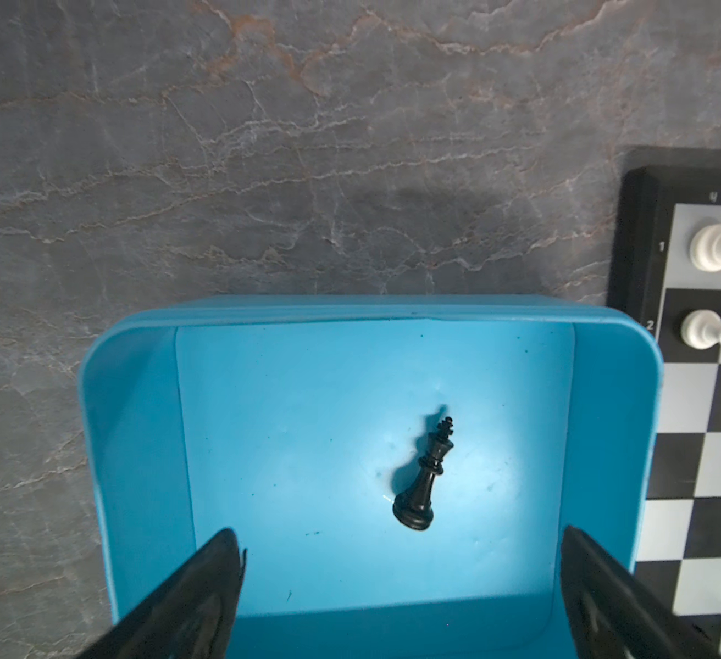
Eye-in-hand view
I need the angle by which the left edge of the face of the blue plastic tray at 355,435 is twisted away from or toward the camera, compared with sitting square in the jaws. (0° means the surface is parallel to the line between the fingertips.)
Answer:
4° toward
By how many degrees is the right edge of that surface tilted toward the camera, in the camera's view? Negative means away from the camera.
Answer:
3
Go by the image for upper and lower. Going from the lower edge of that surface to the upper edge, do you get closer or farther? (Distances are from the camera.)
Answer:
closer
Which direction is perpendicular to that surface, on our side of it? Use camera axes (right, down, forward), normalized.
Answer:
[-0.04, 0.17, -0.98]
